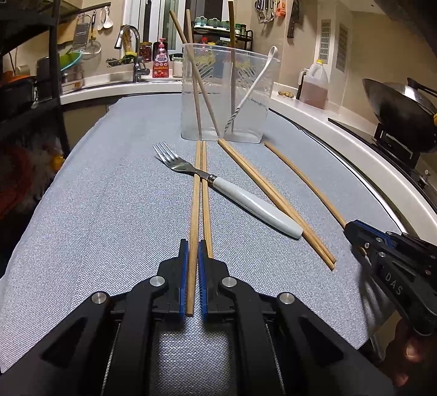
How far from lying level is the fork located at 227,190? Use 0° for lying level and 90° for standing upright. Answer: 2 degrees
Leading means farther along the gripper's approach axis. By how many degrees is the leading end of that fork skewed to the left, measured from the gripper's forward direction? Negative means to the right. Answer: 47
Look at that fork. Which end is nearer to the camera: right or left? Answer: The right end
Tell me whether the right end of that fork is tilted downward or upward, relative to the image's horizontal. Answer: Downward
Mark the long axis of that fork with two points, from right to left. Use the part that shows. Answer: 301,233 and 151,148
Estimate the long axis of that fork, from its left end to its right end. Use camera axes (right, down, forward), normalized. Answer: (0.77, 0.46, -0.45)
